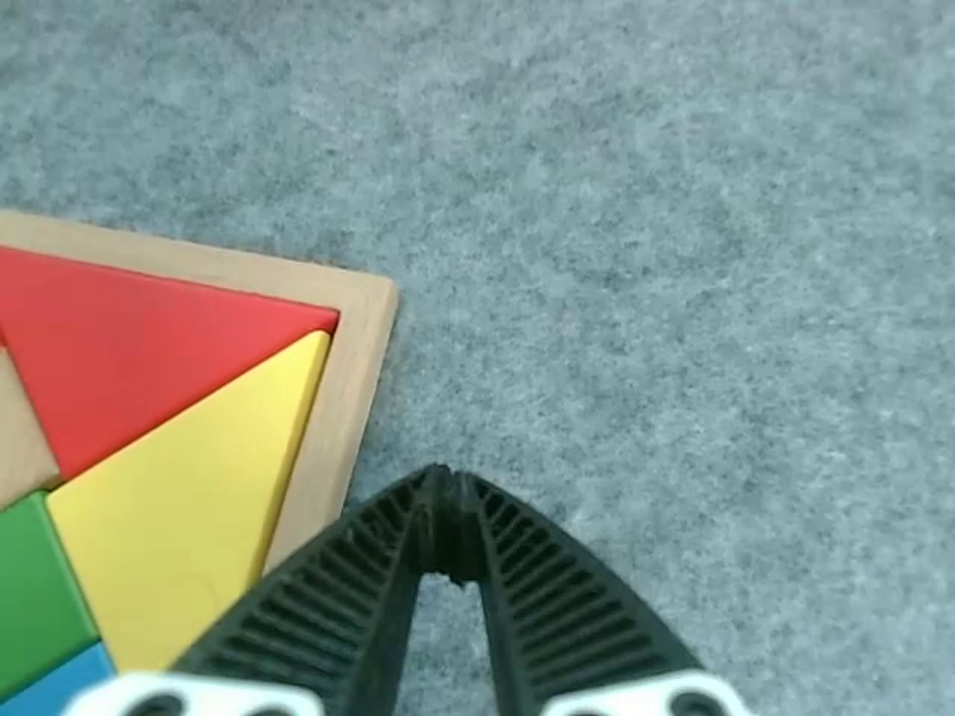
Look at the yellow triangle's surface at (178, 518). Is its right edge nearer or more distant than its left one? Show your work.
Normal (right, down, forward): [-0.09, -0.27, -0.96]
Result: Nearer.
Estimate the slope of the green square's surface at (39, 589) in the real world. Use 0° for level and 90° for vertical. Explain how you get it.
Normal (right, down, forward): [-0.06, -0.30, -0.95]
Up: [-0.11, -0.27, -0.96]
Result: 4 deg.
